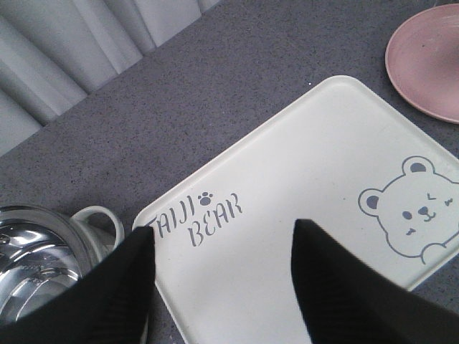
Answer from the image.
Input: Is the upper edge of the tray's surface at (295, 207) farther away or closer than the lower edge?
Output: farther away
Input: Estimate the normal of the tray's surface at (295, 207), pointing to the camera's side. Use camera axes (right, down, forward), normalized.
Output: [-0.21, -0.40, -0.89]
